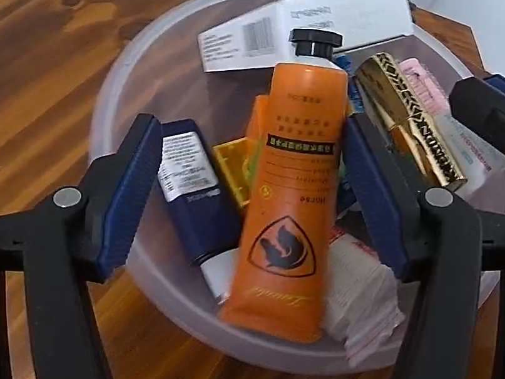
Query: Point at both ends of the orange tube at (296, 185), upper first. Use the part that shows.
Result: (318, 30) and (264, 337)
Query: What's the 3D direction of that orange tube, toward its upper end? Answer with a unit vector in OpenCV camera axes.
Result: x=0.16, y=-0.97, z=-0.19
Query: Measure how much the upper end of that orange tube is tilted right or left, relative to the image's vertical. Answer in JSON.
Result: {"direction": "right", "degrees": 10}
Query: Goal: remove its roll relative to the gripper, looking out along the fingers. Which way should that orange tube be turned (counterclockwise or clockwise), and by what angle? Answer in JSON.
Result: {"turn": "counterclockwise", "degrees": 10}
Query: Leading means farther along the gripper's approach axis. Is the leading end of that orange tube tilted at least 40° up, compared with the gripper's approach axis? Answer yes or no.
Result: Yes.
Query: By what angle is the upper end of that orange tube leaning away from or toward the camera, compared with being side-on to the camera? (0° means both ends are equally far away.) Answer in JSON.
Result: {"direction": "toward", "degrees": 12}
